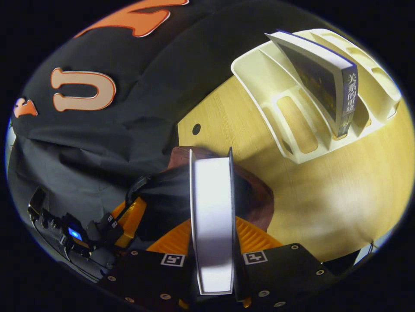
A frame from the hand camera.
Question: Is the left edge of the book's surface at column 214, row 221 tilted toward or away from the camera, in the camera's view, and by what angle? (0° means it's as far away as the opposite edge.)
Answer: Away by 1 deg

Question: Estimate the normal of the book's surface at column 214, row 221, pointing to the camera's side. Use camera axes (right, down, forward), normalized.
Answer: (-0.07, -0.36, -0.93)

